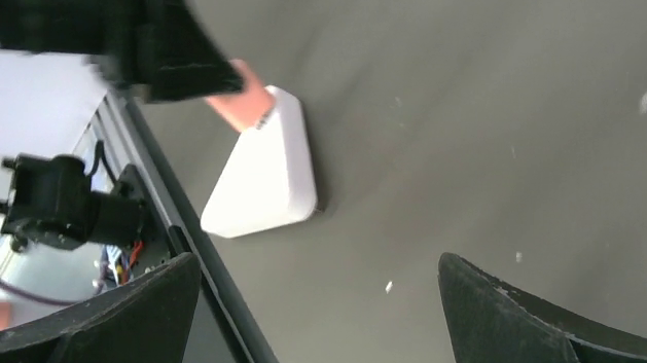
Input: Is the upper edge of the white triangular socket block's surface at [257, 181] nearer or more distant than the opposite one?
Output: more distant
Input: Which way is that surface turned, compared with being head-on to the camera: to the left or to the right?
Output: left
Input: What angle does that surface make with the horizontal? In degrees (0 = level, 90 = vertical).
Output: 3 degrees
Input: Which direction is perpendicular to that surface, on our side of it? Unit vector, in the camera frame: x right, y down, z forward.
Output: x=-0.65, y=-0.23, z=-0.73
